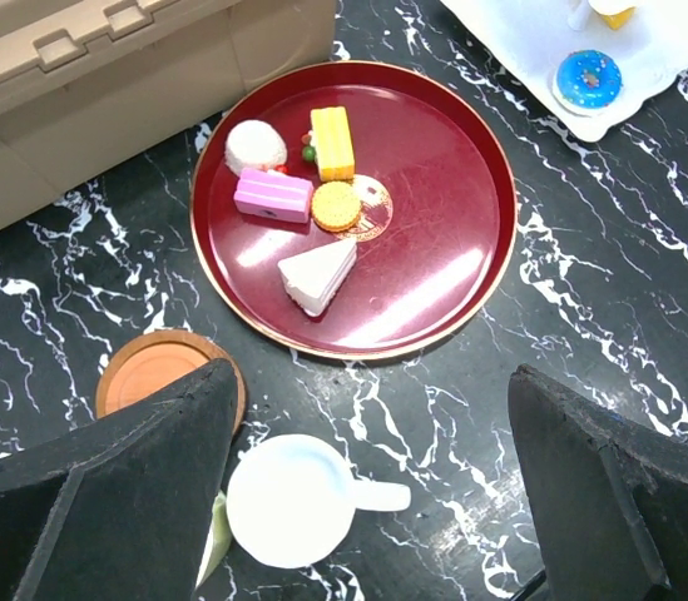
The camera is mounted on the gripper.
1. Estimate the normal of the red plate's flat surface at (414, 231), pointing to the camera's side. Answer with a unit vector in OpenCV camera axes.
x=0.00, y=-0.27, z=-0.96
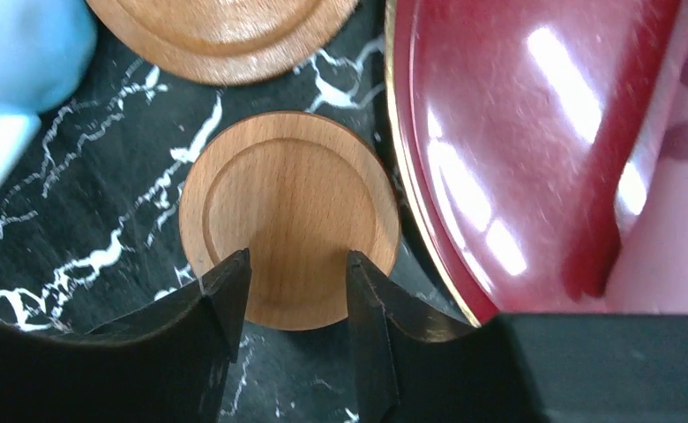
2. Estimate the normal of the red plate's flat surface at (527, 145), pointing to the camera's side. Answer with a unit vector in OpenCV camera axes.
x=0.04, y=0.15, z=-0.99
